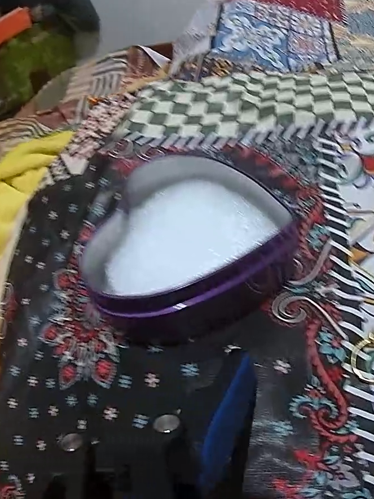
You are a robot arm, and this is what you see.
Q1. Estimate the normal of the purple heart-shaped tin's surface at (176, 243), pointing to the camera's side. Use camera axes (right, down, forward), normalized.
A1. [-0.20, -0.64, -0.74]

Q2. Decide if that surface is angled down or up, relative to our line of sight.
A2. up

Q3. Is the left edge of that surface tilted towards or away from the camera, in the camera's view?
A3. away

